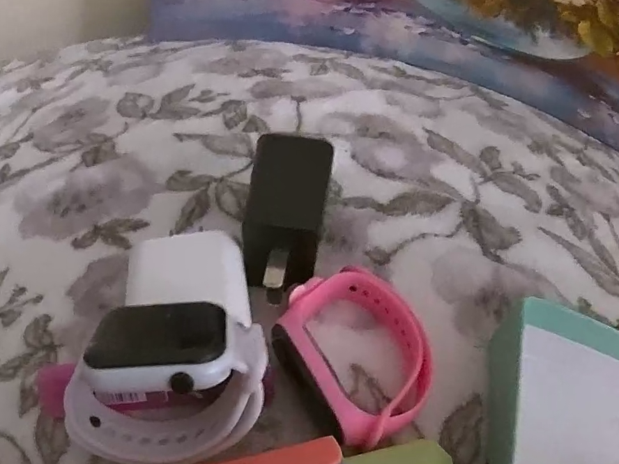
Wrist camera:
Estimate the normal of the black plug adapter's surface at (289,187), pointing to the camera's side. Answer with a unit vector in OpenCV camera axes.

x=0.08, y=-0.63, z=-0.78

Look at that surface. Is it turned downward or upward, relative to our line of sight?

up

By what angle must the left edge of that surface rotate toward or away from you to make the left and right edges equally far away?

turn it away from me by 3 degrees

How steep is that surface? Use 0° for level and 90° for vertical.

7 degrees

